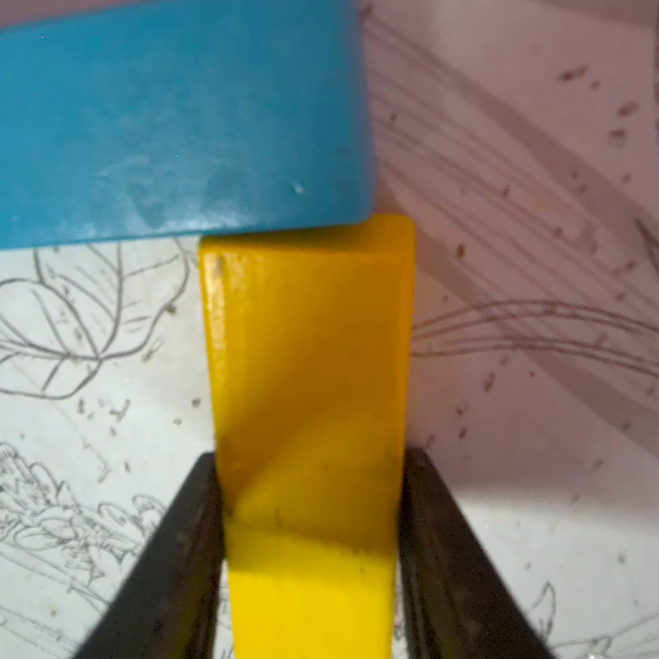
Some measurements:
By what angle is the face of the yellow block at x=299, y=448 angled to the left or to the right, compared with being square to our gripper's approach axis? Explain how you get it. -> Normal (right, down, forward): (-0.07, 0.52, -0.85)
Fingers: (-0.02, -0.65, 0.76)
Result: left by 5°
